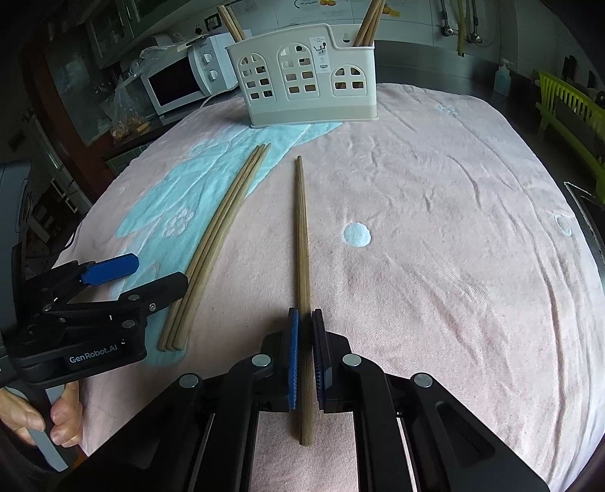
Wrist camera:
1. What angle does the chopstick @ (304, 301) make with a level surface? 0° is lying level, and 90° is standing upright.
0 degrees
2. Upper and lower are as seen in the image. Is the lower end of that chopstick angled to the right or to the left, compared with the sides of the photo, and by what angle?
2 degrees right
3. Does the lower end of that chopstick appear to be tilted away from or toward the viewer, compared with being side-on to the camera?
Toward
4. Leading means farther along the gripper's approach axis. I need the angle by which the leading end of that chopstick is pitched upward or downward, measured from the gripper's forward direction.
39 degrees up
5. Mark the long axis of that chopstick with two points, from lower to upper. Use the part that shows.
(308, 446) and (299, 155)
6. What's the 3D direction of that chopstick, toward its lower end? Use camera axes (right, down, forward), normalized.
x=0.02, y=0.78, z=-0.63
